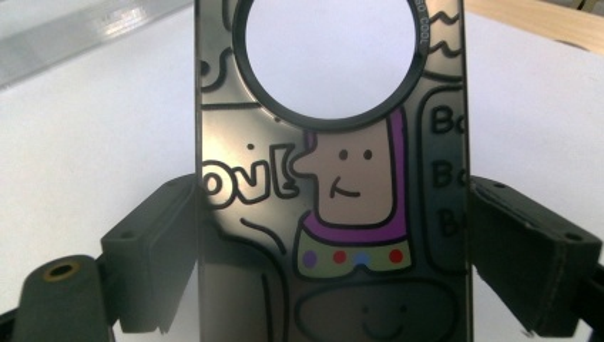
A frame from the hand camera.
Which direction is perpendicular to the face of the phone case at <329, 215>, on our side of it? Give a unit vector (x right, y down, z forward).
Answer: [-0.03, 0.00, -1.00]
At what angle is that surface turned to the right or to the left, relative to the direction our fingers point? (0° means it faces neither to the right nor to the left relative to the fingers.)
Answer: 3 degrees to the left
